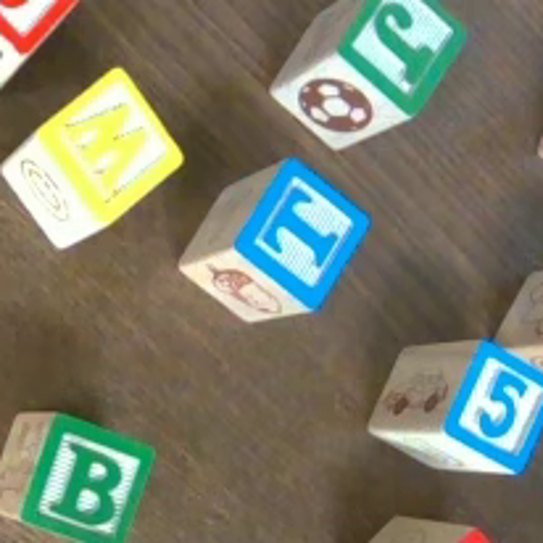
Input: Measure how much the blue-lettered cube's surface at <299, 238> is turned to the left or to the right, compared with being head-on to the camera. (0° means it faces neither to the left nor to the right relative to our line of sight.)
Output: Right by 36°.
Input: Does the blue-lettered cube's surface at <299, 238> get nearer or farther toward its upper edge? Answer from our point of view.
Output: Farther.
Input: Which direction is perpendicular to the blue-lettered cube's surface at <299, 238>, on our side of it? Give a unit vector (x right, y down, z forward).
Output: x=0.56, y=-0.15, z=-0.82
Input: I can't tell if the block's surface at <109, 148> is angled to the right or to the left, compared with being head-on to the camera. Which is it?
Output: Right.
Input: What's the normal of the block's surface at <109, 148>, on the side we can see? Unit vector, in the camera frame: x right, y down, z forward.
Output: x=0.51, y=-0.14, z=-0.85
